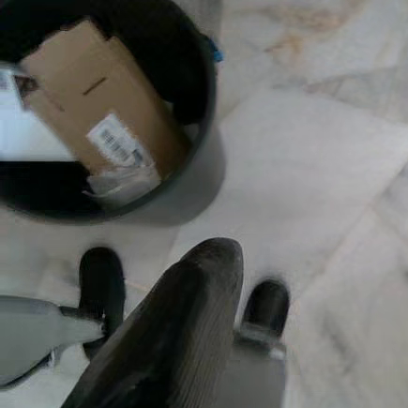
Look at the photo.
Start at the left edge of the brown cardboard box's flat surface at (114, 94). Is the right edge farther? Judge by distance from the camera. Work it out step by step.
Normal (right, down, forward): [0.50, 0.14, -0.85]
Result: yes
